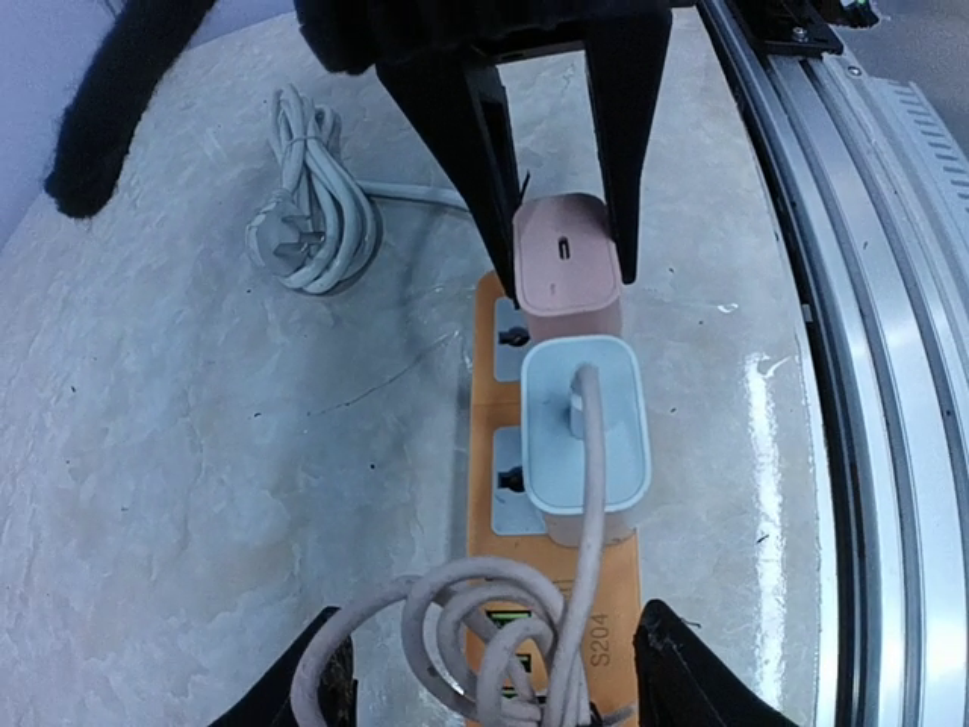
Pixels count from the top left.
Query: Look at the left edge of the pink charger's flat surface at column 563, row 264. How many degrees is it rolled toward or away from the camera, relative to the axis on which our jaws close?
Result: Away by 10 deg.
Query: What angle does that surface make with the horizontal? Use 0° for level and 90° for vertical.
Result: 4 deg.
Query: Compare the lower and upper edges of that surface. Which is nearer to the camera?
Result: Lower.
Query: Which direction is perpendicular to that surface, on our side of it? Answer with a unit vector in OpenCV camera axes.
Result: x=-0.19, y=-0.43, z=-0.88
